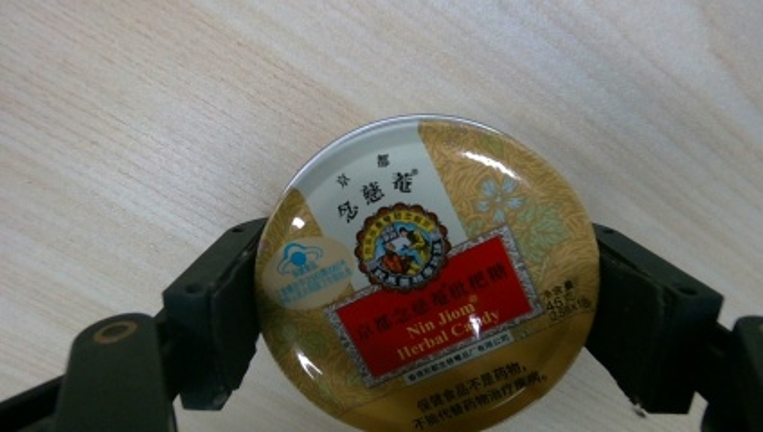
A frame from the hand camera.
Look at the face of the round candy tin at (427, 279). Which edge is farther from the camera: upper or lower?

the lower edge

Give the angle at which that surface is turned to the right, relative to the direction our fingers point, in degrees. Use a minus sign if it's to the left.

0

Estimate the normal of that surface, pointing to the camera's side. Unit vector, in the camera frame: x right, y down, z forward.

[0.01, 0.22, -0.98]

